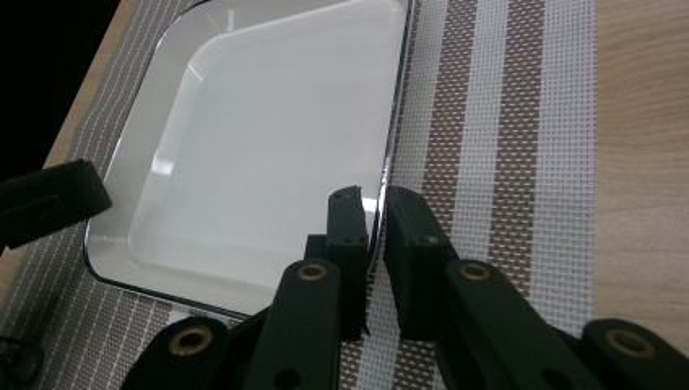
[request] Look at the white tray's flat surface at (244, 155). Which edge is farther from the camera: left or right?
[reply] Left
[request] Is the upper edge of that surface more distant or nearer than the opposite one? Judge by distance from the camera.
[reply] More distant
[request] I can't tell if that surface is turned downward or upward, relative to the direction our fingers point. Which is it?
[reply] Up
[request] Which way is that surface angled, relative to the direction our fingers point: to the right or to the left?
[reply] Left
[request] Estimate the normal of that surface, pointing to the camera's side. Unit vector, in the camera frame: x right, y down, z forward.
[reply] (-0.44, -0.31, -0.84)
